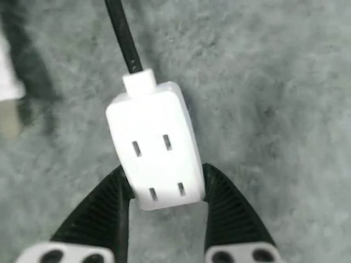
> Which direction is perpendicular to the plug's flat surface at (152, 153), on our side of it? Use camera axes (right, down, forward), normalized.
x=0.00, y=0.41, z=-0.91
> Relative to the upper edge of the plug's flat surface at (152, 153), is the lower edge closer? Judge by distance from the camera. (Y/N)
N
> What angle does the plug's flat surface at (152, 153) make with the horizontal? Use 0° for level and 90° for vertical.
6 degrees
